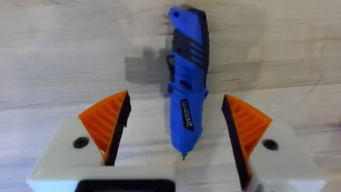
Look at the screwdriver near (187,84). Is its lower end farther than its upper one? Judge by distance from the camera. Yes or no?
Yes.
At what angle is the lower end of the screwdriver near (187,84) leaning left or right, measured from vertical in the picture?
Left by 4 degrees.
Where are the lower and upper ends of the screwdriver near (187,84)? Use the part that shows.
(182,158) and (192,7)
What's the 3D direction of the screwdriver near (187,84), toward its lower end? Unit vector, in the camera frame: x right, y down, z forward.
[-0.04, 0.95, 0.31]
